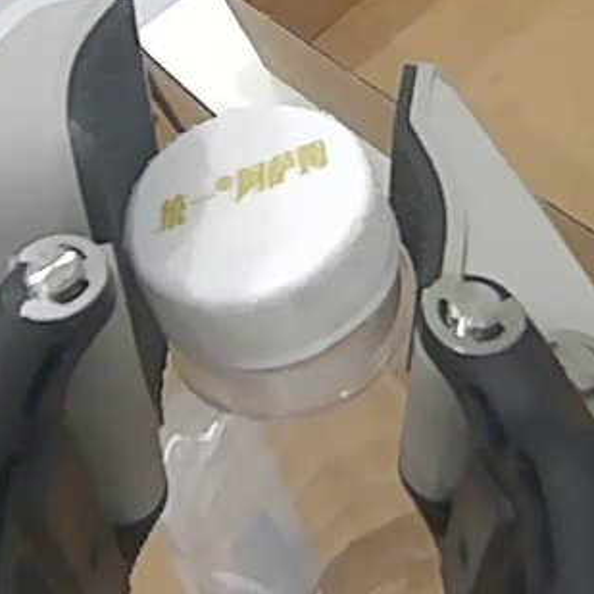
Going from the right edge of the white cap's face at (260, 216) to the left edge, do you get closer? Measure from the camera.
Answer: No.
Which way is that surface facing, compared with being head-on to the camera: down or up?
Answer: Up.
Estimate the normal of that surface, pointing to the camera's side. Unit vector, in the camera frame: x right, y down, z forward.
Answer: [-0.19, -0.55, -0.81]
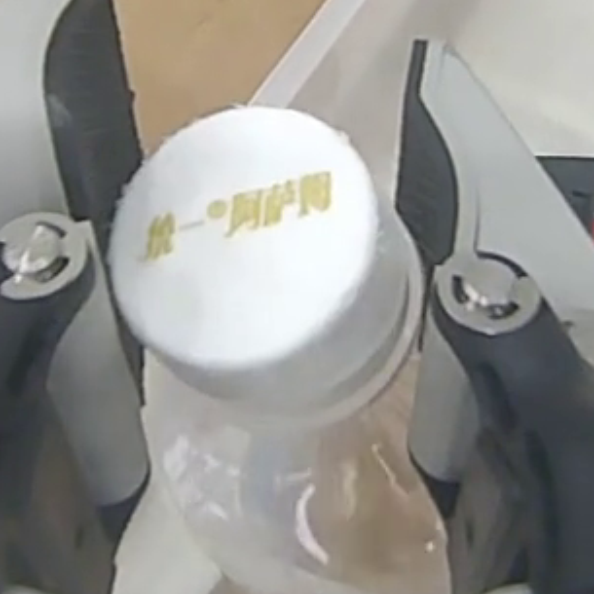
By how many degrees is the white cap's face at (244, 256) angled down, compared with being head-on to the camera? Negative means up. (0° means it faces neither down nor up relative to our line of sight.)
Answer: -19
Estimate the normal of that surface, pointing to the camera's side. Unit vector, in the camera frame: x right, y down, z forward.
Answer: [-0.18, -0.28, -0.94]
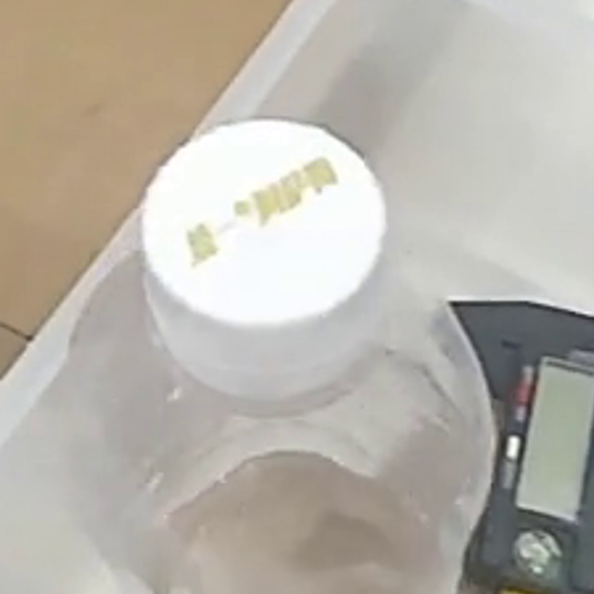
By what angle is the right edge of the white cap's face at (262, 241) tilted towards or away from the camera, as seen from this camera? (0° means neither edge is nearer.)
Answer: 2 deg towards.
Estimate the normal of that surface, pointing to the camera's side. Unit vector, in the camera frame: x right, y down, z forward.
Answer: [0.00, -0.43, -0.90]
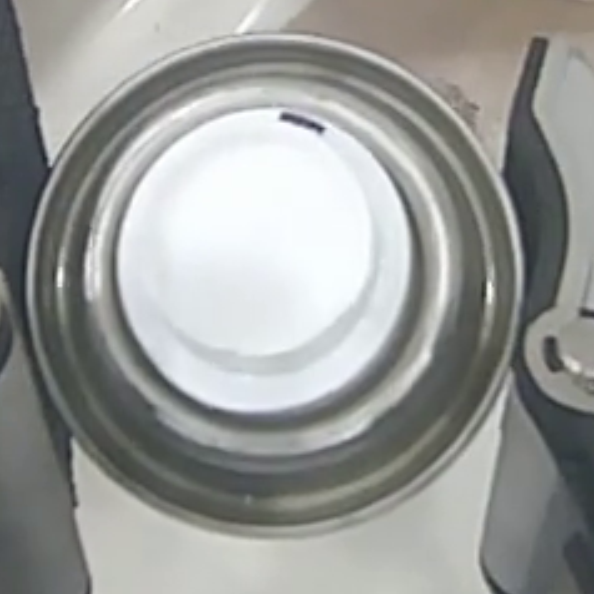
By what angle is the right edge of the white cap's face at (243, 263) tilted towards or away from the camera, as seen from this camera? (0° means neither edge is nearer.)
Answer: 8 deg towards.
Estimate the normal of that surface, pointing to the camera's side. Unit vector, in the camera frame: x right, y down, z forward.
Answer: [-0.09, 0.08, -0.99]
